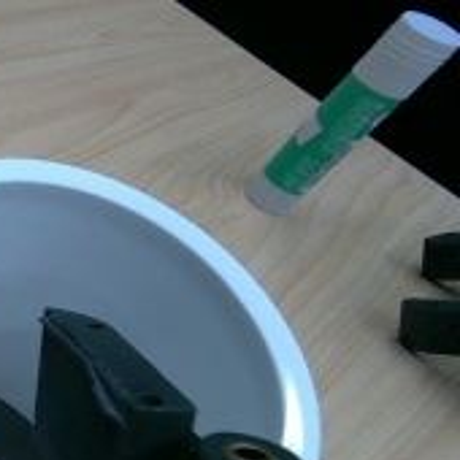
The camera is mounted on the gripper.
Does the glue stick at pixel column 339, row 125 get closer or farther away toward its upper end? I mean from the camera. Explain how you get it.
Ends: upper column 442, row 22; lower column 258, row 207
Axis, lower to upper (right, down, forward): (0.55, -0.66, -0.51)
Result: closer
